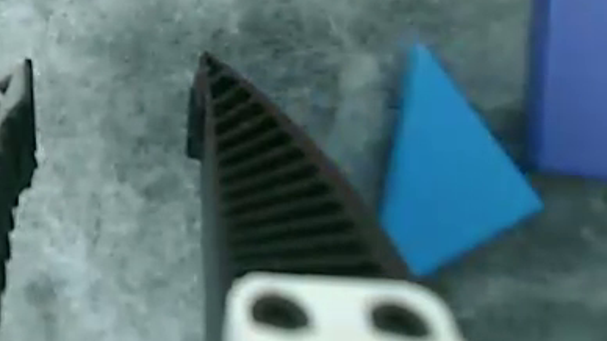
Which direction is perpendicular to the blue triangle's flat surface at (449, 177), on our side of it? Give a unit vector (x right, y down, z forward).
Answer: x=0.02, y=0.08, z=-1.00
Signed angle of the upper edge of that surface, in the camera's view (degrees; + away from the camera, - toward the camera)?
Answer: -5
